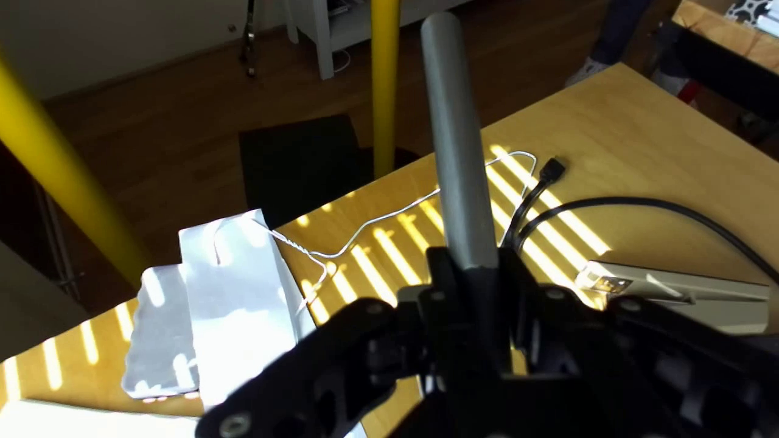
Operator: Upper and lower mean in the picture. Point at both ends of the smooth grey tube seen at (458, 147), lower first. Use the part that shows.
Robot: (478, 270) and (436, 13)
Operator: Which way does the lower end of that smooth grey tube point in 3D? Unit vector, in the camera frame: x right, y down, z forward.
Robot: (0.11, 0.96, -0.26)
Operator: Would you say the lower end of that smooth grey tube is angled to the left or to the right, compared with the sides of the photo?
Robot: to the right
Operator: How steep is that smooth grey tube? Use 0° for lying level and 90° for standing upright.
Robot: 22 degrees
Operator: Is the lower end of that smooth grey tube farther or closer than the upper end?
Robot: closer
